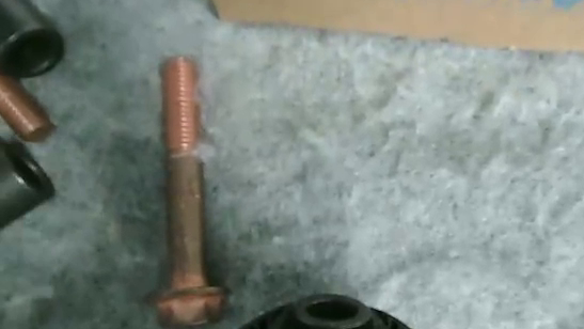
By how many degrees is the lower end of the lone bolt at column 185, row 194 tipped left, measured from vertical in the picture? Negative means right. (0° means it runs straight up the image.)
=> -2
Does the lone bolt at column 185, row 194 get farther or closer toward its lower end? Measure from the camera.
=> closer
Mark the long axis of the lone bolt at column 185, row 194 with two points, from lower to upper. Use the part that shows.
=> column 190, row 325 and column 179, row 56
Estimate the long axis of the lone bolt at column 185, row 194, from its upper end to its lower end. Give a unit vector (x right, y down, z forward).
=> (0.06, 0.95, -0.29)
